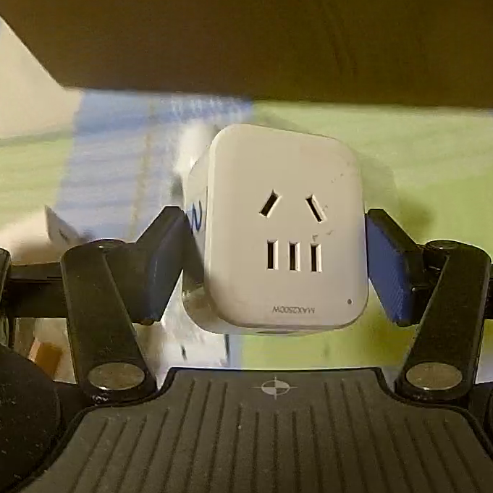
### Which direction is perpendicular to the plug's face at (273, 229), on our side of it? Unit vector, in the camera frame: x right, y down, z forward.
[0.21, -0.26, -0.94]

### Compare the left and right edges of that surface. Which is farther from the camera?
the right edge

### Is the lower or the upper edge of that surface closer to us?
the lower edge

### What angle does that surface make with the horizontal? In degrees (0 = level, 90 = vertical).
32°

